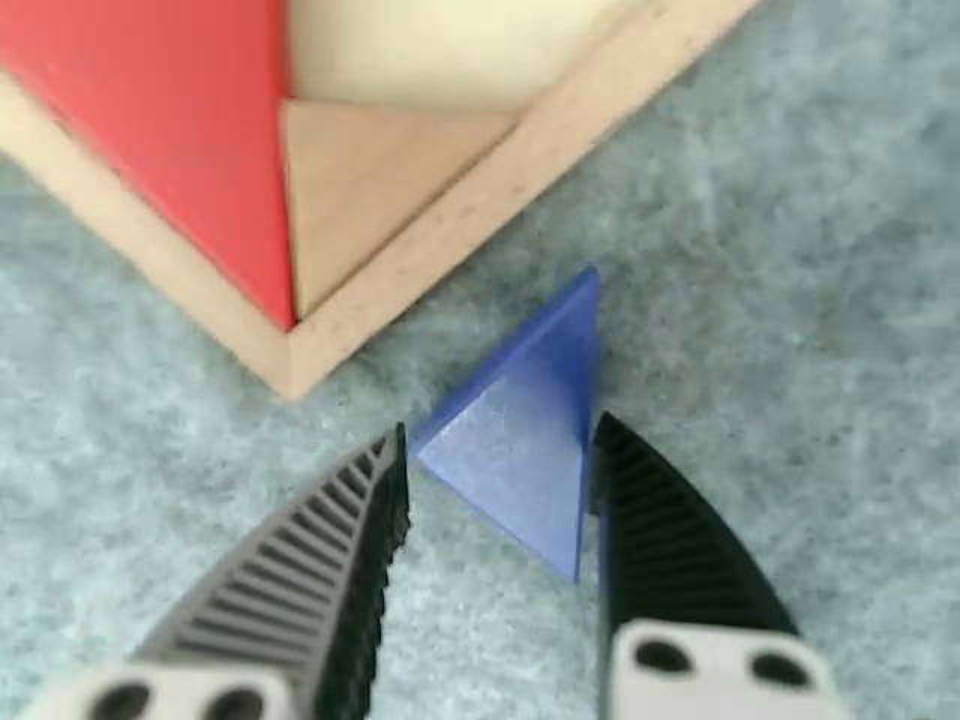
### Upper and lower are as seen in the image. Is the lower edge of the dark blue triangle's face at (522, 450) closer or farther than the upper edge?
Farther.

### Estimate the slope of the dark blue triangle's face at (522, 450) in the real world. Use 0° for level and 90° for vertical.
7 degrees.

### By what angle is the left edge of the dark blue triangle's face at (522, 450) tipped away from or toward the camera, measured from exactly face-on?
Toward by 7 degrees.

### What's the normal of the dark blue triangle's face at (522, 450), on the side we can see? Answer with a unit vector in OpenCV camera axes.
[0.05, 0.33, -0.94]

